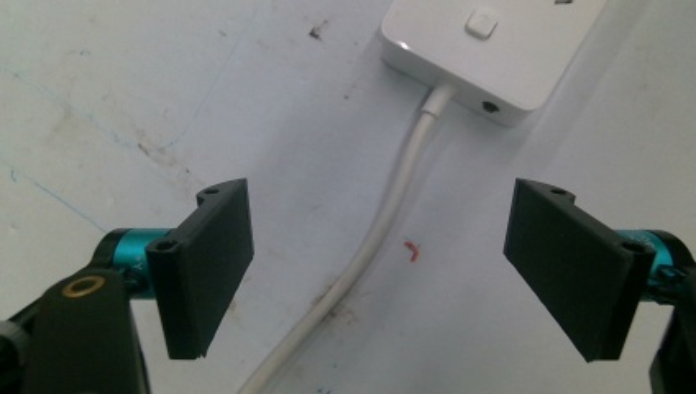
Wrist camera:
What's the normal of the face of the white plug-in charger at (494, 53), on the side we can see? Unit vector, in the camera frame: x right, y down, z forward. (-0.13, -0.07, -0.99)
